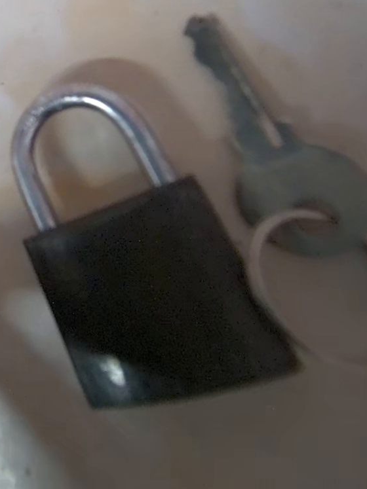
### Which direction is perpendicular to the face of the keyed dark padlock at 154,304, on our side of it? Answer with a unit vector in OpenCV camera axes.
[-0.06, 0.07, -1.00]

